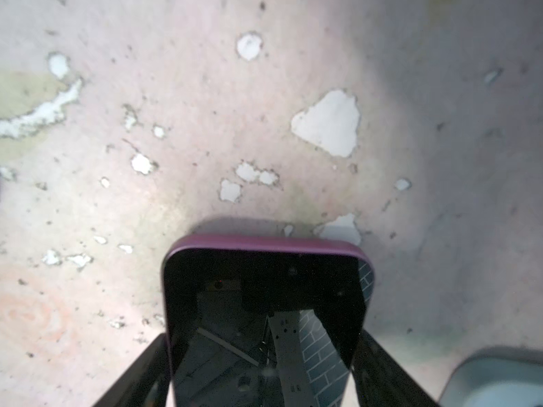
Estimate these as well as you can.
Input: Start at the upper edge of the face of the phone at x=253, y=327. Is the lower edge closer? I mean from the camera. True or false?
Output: false
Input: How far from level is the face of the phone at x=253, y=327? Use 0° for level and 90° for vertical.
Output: 6 degrees
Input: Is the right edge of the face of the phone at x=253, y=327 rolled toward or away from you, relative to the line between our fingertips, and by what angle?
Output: away by 1 degree
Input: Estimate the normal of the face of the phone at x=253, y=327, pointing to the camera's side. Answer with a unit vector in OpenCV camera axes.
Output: (0.08, 0.22, -0.97)
